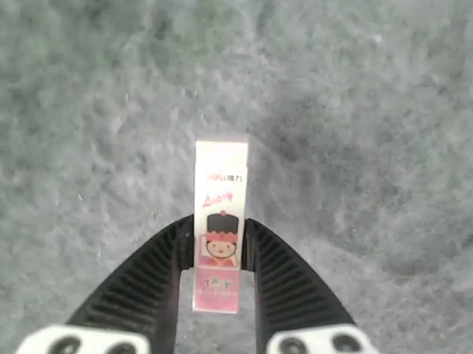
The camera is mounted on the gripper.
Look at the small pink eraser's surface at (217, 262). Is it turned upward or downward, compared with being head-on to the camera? Down.
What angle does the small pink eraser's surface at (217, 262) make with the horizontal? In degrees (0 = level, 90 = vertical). 1°.
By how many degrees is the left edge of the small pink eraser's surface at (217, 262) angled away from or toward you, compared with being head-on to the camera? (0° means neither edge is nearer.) 5° away.
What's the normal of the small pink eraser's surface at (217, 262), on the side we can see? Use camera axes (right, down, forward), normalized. (-0.02, 0.30, -0.95)
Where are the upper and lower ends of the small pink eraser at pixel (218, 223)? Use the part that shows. (223, 140) and (213, 312)
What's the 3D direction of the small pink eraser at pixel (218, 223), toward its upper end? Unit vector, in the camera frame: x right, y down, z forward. (0.07, -0.94, -0.33)
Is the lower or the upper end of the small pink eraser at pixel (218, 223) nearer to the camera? Upper.
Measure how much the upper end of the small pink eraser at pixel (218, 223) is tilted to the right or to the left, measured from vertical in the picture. 3° right.
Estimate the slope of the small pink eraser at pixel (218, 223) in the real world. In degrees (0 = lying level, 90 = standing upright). 3°.
